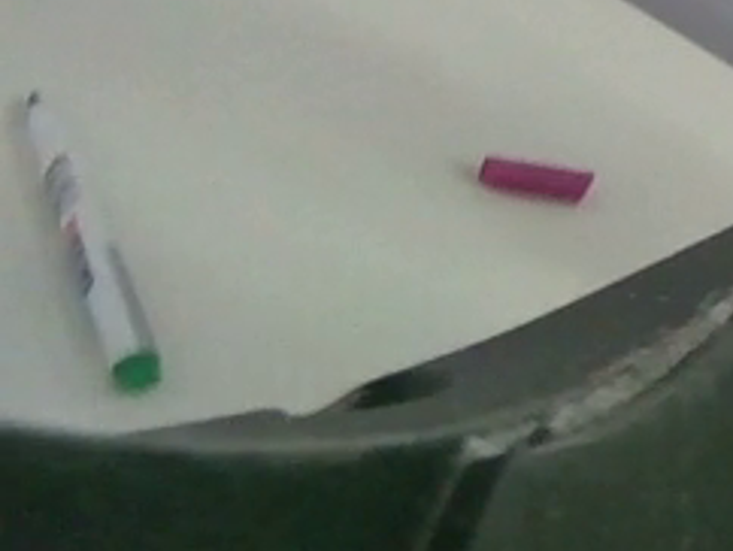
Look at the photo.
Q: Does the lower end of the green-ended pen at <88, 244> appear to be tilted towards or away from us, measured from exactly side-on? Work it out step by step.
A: Ends: lower <146, 389>; upper <28, 96>
Axis, upper to lower (right, down, forward): x=0.33, y=0.66, z=-0.68
Result: Towards
